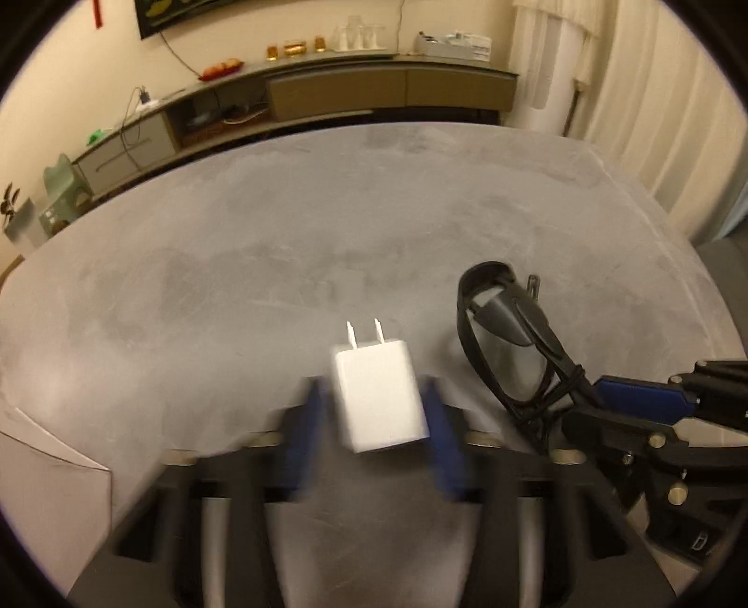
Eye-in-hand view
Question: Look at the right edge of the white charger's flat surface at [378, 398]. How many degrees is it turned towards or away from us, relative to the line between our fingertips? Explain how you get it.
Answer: Normal (right, down, forward): x=-0.04, y=-0.50, z=-0.87
Line between the fingertips: x=1.00, y=0.01, z=0.03
Result: towards by 4°

